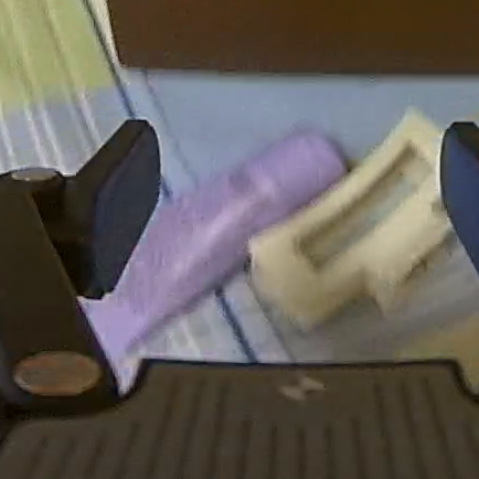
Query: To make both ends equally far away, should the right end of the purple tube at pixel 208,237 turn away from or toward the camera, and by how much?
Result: Turn it 7 deg away from the camera.
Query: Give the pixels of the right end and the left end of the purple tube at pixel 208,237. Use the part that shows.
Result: 322,132 and 92,338
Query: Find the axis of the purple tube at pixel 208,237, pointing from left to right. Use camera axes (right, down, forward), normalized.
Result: [0.73, -0.68, -0.09]
